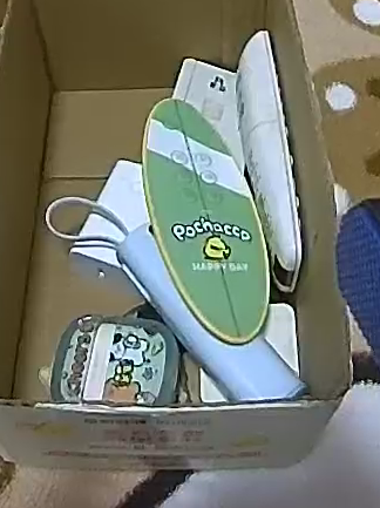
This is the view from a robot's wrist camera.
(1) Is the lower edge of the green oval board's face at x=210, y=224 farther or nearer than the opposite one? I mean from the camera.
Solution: nearer
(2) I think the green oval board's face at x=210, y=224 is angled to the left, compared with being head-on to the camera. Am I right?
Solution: no
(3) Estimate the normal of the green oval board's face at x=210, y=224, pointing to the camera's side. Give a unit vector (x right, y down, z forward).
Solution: x=0.33, y=-0.57, z=-0.75
